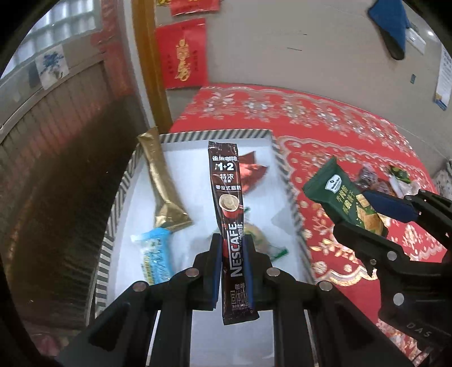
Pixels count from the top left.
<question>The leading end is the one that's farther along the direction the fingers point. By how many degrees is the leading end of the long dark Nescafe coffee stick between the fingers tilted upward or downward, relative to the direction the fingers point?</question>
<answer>51° upward</answer>
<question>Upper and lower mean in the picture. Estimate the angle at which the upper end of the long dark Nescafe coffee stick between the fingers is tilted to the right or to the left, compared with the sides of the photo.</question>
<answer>5° to the left</answer>
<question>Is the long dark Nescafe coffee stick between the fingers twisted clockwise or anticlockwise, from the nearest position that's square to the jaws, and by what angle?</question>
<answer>6° anticlockwise</answer>
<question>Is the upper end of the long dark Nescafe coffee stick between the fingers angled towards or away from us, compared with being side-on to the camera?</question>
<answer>Away from us</answer>
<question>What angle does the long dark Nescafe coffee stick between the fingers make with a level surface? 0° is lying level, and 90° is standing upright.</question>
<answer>12°</answer>
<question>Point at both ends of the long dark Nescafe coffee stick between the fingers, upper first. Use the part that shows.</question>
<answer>(222, 140) and (237, 324)</answer>
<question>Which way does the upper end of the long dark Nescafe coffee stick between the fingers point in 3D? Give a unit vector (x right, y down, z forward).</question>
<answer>[-0.07, -0.89, 0.45]</answer>
